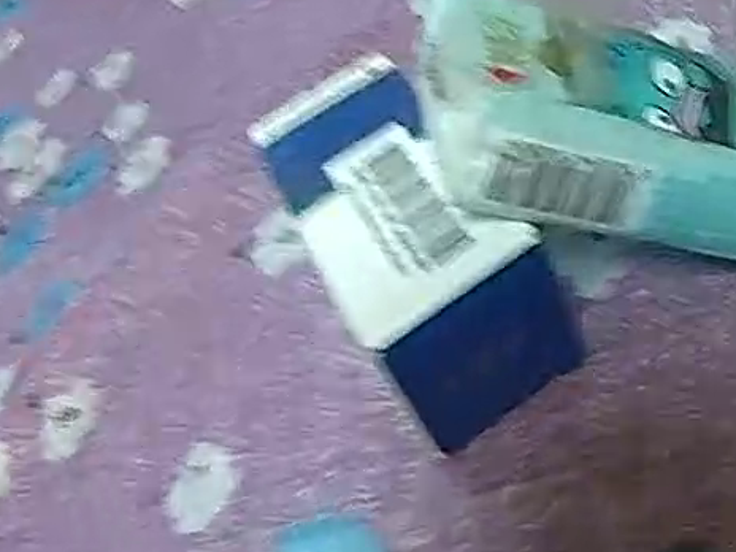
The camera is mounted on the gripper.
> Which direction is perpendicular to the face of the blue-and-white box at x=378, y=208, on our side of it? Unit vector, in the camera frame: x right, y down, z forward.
(-0.42, -0.62, -0.66)
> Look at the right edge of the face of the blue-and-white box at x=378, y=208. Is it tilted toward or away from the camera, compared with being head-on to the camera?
toward the camera
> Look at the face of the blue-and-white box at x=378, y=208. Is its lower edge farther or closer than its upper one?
closer
